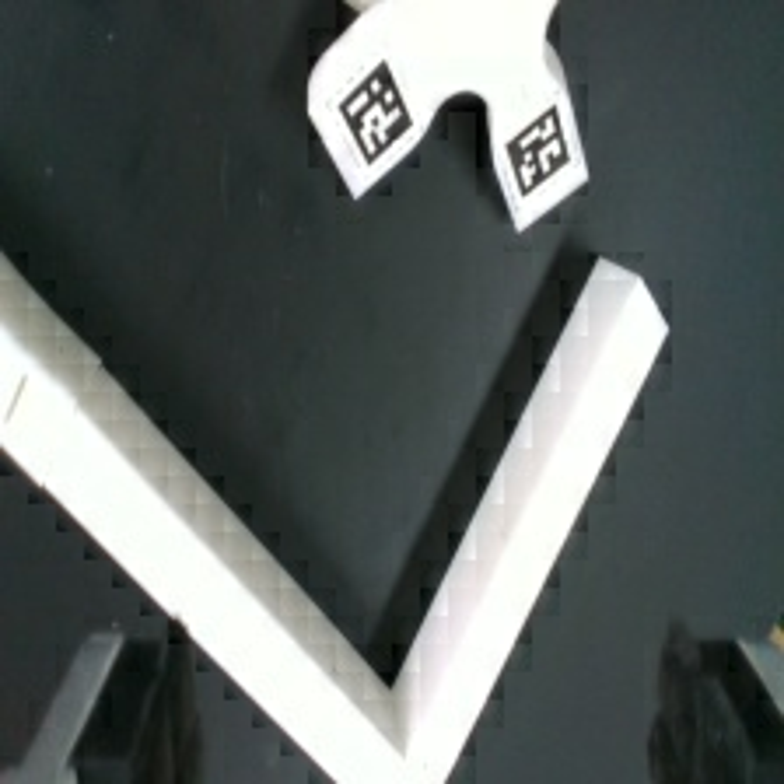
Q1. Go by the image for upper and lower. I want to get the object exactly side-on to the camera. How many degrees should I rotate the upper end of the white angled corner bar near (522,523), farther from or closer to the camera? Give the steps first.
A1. Ends: upper (640,279); lower (407,761)
Axis, lower to upper (right, down, forward): (0.63, -0.77, -0.09)
Result: Turn it farther from the camera by 2 degrees

